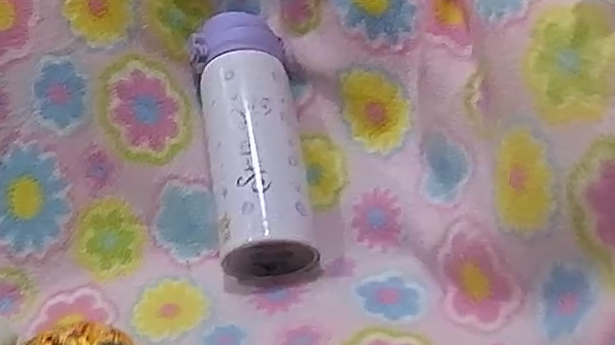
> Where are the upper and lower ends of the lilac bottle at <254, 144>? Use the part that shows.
<224, 12> and <278, 279>
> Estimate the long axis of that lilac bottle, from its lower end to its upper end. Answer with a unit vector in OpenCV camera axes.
(-0.17, -0.84, 0.51)
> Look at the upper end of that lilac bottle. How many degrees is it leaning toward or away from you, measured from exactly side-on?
35° away from me
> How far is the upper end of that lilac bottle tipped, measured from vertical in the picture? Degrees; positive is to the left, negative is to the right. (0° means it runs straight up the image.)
11
